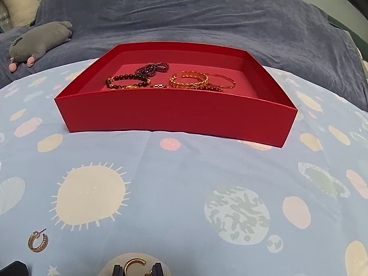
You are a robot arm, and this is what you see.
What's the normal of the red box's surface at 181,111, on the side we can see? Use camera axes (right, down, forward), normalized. [-0.06, 0.63, -0.78]
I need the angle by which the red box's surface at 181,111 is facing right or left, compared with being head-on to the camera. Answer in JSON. {"direction": "left", "degrees": 4}
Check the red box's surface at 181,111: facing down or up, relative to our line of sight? Down
